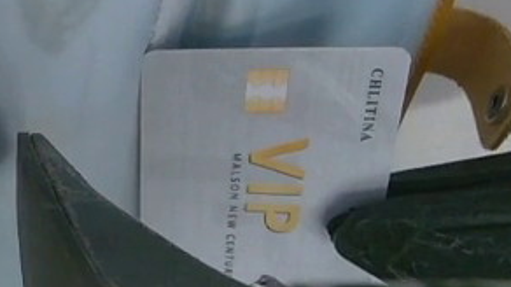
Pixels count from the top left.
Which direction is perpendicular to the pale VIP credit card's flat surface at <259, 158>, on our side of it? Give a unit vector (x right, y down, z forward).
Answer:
x=0.14, y=0.54, z=-0.83
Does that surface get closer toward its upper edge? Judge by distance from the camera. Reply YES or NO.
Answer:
YES
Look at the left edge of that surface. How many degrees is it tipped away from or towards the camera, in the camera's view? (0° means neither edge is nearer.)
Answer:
10 degrees towards the camera
